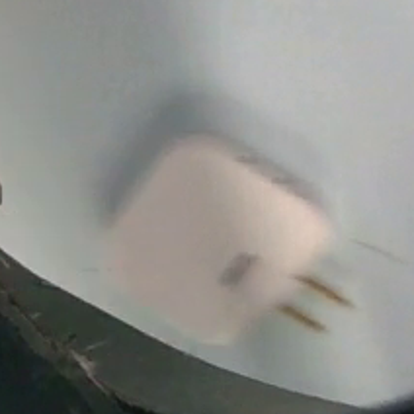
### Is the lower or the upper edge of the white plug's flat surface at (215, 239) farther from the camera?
lower

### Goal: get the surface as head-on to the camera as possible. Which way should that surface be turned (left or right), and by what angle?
turn it 10° right

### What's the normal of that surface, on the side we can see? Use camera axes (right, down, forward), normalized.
[-0.16, 0.35, -0.92]

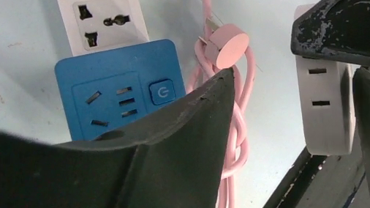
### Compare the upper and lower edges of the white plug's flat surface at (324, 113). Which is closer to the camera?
upper

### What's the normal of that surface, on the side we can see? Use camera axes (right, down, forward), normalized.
[-0.53, 0.41, -0.74]

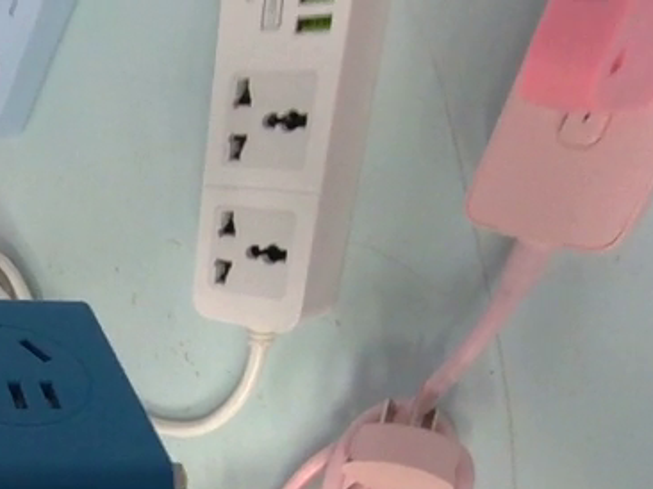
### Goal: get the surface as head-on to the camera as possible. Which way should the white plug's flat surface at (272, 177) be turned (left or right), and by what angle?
turn it 26° right

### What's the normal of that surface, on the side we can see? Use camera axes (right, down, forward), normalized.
[-0.39, 0.12, -0.91]

